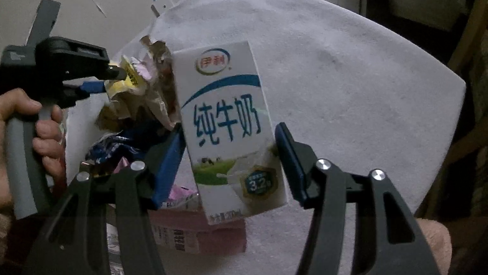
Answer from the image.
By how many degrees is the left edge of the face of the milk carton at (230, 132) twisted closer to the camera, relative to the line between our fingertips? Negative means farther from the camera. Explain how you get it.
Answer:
Normal (right, down, forward): [0.14, 0.06, -0.99]
Line between the fingertips: [1.00, -0.01, 0.07]
Result: 4
